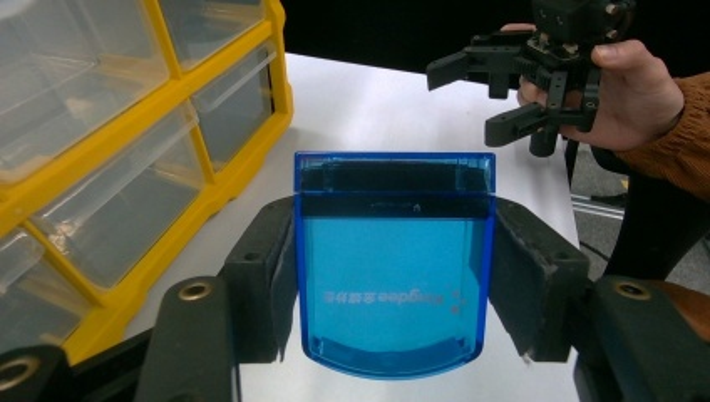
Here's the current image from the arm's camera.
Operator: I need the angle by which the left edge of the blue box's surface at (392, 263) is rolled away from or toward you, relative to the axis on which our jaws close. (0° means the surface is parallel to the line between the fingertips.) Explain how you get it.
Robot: Normal (right, down, forward): [0.02, 0.00, -1.00]
Line between the fingertips: [1.00, 0.00, 0.00]
Result: Toward by 1 degree
